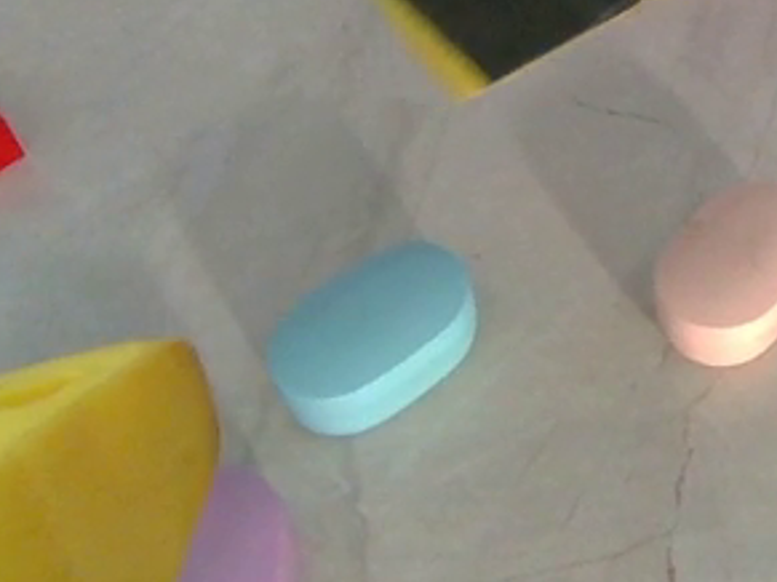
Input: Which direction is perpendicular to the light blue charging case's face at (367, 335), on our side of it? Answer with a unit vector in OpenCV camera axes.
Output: [-0.20, -0.62, -0.76]
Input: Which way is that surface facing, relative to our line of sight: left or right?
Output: left
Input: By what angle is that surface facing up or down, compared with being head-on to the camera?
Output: 37 degrees up
